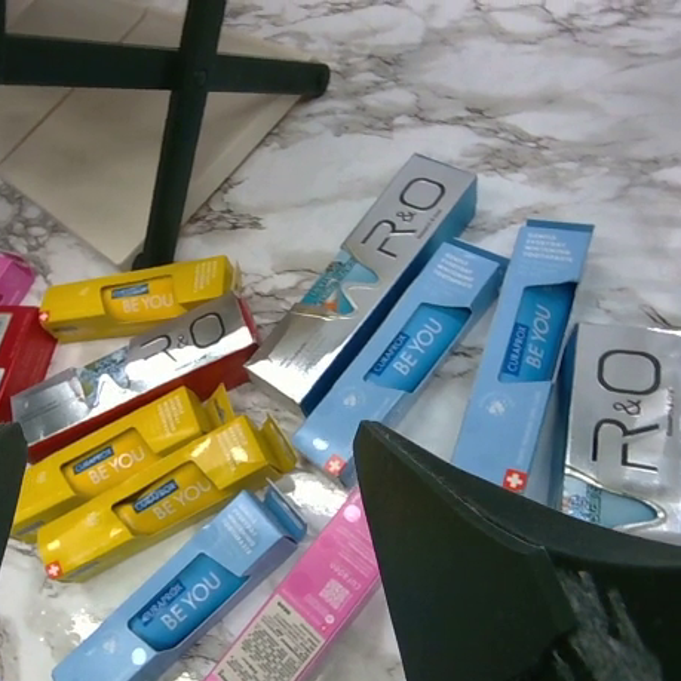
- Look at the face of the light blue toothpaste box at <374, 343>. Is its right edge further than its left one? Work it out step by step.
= Normal (right, down, forward): [-0.18, -0.46, -0.87]
Result: no
